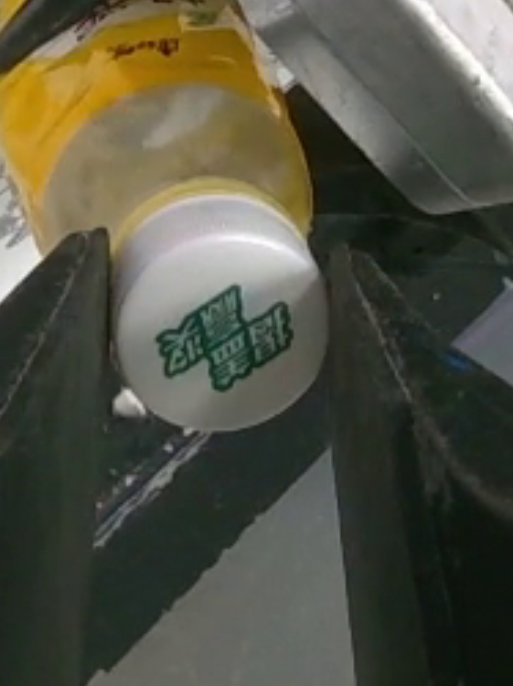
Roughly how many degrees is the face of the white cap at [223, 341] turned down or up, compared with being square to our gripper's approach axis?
Up by 39°
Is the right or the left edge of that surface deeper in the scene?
The right edge
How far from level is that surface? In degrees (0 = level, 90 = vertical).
24°
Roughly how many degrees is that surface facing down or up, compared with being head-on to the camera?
Down by 22°
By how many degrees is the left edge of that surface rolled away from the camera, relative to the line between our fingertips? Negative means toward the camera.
-11
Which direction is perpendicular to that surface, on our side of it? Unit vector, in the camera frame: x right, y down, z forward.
(0.21, 0.36, -0.91)
